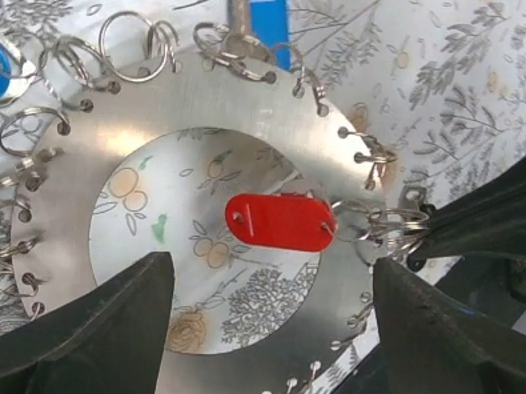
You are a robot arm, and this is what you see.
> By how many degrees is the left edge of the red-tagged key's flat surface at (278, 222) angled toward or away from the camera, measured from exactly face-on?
27 deg away from the camera
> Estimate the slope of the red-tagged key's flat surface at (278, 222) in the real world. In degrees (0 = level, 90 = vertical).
63 deg
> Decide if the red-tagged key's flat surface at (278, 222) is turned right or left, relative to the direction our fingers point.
Left
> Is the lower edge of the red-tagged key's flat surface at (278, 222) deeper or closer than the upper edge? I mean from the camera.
Deeper
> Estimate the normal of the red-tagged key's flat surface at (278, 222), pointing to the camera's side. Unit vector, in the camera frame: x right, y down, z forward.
x=-0.44, y=0.32, z=-0.84
